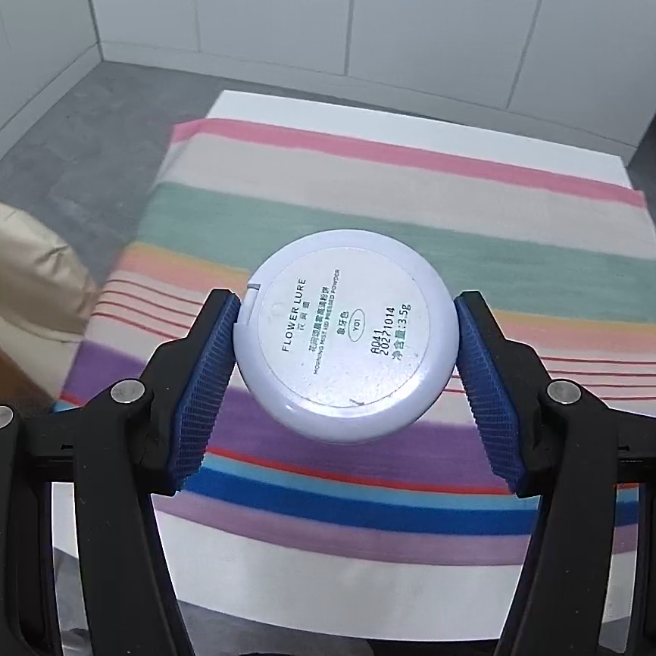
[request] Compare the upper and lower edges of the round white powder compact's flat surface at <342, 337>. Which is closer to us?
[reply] lower
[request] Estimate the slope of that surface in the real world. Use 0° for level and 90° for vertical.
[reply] 10 deg
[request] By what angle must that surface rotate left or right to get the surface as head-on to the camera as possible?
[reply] 0 deg
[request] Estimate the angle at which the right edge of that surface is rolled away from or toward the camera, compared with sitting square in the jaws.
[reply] toward by 1 deg
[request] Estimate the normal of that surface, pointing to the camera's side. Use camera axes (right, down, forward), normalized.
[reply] (-0.02, -0.29, -0.96)
